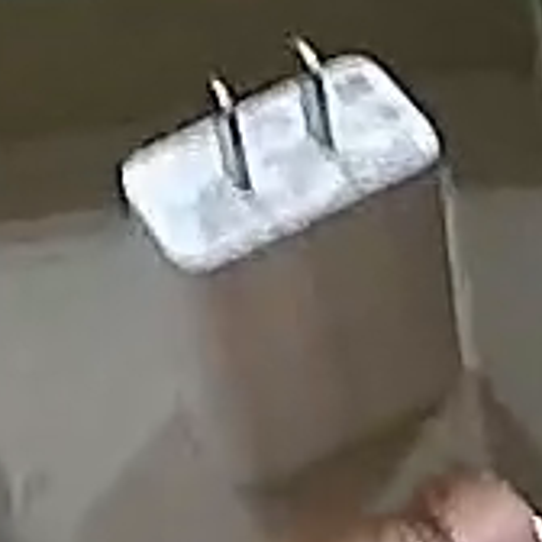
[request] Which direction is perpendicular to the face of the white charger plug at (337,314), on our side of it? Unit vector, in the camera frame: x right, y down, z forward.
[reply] x=0.40, y=0.58, z=-0.71
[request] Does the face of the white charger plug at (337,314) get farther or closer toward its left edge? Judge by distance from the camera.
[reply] closer
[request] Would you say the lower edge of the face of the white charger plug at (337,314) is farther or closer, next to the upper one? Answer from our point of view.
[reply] farther
